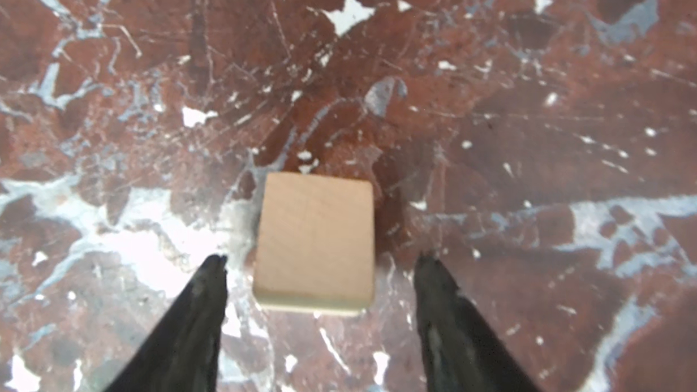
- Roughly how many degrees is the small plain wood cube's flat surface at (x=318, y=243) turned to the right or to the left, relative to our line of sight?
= 4 deg right.
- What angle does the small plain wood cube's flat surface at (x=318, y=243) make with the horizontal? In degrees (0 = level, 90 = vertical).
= 37 deg.
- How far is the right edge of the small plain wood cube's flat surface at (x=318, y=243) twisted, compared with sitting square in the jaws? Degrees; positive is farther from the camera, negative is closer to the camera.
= 3
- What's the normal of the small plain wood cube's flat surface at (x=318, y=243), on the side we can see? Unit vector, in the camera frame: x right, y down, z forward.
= [0.13, -0.18, -0.97]
